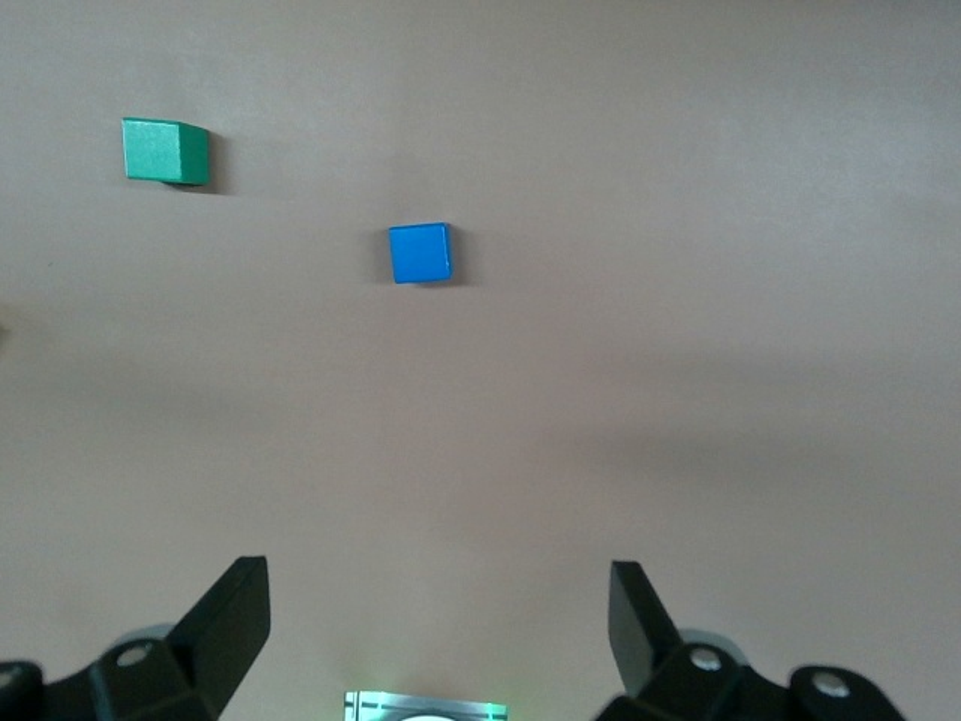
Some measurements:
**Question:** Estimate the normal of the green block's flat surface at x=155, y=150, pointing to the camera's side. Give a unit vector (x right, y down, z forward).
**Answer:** (0.01, 0.27, -0.96)

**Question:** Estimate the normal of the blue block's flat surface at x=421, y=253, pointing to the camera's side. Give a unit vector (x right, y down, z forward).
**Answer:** (-0.08, 0.27, -0.96)

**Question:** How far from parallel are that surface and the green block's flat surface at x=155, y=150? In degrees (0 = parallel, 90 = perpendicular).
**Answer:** 5°

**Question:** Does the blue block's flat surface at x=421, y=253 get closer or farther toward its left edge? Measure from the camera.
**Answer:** farther

